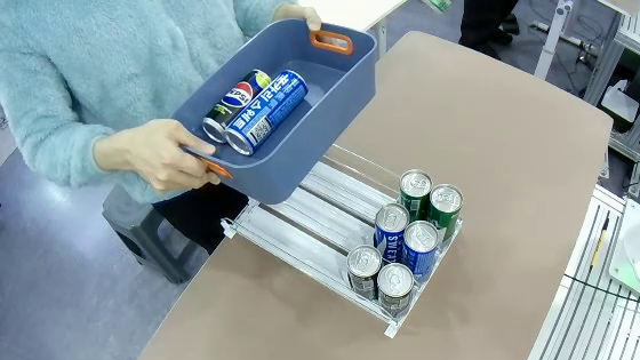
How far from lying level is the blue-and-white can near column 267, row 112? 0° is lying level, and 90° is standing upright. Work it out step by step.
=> Ends: lower column 234, row 149; upper column 301, row 76
Axis, upper to lower (right, down, forward): x=-0.56, y=0.74, z=-0.39
Up: x=-0.13, y=-0.57, z=-0.81
Result: 2 deg
